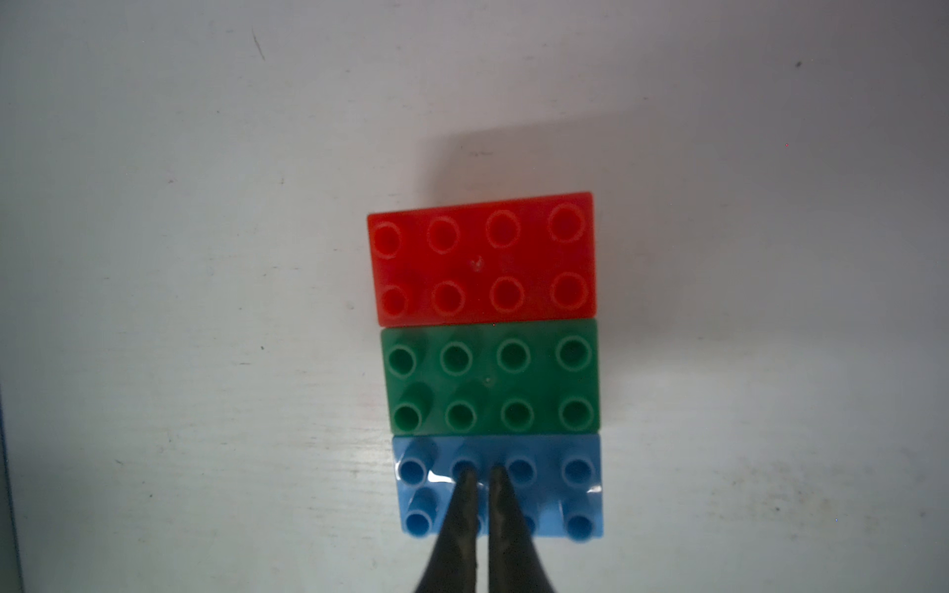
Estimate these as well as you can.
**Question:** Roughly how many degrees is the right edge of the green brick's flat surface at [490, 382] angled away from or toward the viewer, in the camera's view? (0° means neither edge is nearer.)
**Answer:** 5 degrees toward the viewer

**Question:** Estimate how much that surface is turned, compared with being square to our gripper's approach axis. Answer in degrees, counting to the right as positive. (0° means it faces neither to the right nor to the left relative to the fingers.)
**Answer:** -7

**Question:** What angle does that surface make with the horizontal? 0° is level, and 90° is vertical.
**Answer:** 1 degree

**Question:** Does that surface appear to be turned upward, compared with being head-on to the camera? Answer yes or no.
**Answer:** No

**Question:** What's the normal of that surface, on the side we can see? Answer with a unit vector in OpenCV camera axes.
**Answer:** x=-0.13, y=0.15, z=-0.98

